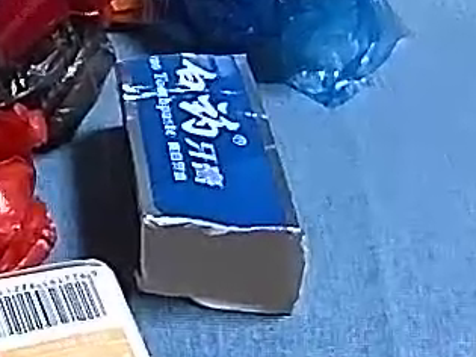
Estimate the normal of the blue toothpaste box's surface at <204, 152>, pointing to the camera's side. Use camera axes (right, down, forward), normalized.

[0.22, -0.68, -0.70]

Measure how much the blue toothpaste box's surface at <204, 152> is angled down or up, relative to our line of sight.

up by 46 deg

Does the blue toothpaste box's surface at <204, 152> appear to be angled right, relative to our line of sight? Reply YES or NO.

YES

